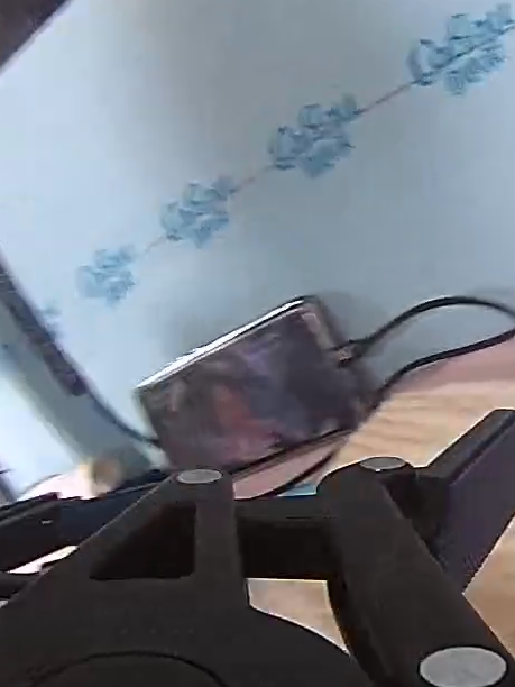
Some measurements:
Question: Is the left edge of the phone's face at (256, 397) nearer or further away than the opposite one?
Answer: Further away.

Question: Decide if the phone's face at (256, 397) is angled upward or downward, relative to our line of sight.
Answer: Down.

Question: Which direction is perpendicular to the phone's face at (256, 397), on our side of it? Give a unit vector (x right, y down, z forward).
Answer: [-0.58, 0.24, -0.78]

